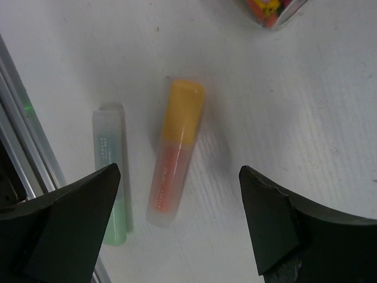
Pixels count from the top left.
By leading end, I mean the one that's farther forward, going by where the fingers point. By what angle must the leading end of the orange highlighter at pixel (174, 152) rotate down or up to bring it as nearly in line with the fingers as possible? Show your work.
Ends: upper (191, 81); lower (157, 225)
Axis, lower to upper (right, down, forward): (0.23, -0.91, -0.35)
Fingers: (0.01, -0.77, 0.64)
Result: turn it 61 degrees down
